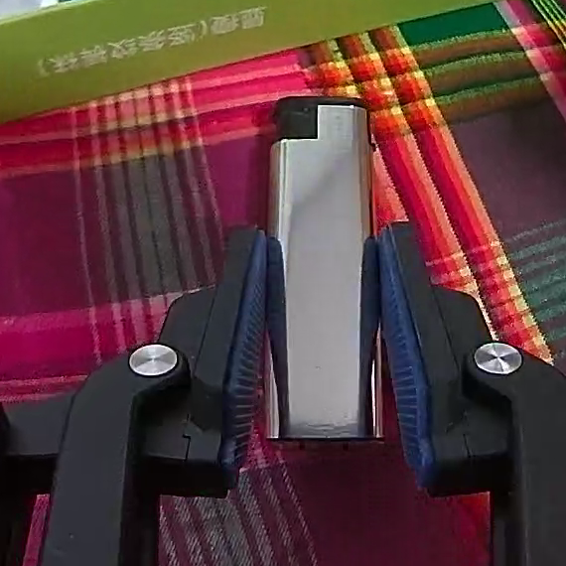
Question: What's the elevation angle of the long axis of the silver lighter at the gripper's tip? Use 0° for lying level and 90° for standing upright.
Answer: 6°

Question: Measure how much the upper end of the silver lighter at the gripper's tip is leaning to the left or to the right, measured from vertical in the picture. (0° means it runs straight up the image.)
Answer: 0°

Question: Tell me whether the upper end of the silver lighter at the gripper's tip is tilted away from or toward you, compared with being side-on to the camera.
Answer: Away

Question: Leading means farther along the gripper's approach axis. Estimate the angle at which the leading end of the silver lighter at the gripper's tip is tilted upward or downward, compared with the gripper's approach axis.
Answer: 42° up

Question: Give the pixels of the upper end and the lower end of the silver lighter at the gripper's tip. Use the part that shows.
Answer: [322, 96] and [321, 440]

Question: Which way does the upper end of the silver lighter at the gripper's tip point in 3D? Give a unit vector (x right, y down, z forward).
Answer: [0.03, -0.97, 0.25]

